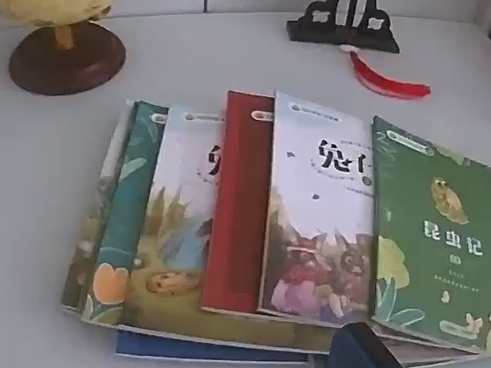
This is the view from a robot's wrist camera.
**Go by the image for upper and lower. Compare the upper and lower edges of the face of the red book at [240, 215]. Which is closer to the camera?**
lower

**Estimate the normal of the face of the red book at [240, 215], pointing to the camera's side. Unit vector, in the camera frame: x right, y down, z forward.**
(0.10, -0.63, -0.77)

